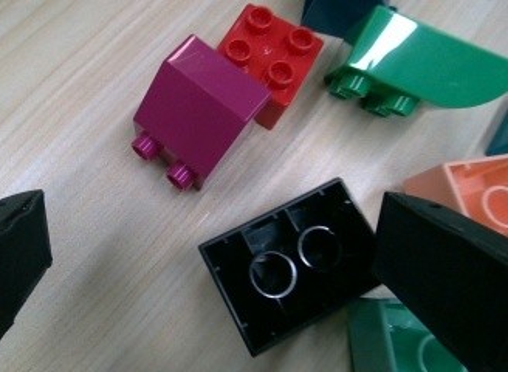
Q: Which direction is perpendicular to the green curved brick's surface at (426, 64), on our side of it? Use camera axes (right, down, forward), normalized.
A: [0.02, 0.19, -0.98]
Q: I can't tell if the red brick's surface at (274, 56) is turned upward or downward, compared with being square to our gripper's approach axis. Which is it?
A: up
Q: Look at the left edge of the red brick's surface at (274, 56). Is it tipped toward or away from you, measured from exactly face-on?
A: toward
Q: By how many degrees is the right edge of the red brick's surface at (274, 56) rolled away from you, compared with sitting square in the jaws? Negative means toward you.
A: 1
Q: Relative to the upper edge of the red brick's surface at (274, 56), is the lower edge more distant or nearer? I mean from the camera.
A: nearer
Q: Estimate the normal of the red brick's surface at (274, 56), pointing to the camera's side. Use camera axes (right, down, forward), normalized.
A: [0.23, -0.25, -0.94]
